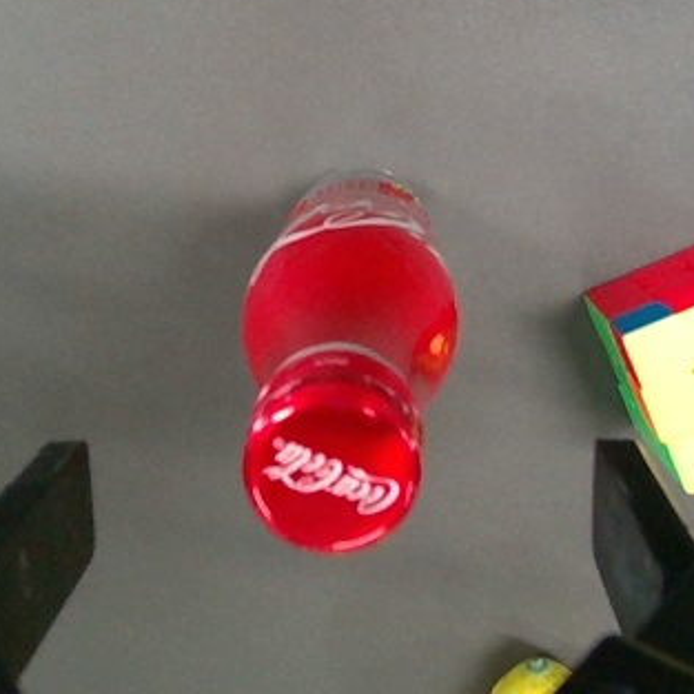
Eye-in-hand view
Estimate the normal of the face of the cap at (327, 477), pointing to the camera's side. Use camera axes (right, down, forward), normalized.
(-0.09, 0.30, -0.95)
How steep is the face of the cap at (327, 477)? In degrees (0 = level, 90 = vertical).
4°
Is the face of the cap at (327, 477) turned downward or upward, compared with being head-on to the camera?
Down
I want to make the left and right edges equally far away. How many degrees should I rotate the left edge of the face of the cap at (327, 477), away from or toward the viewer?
Turn it 7° toward the viewer
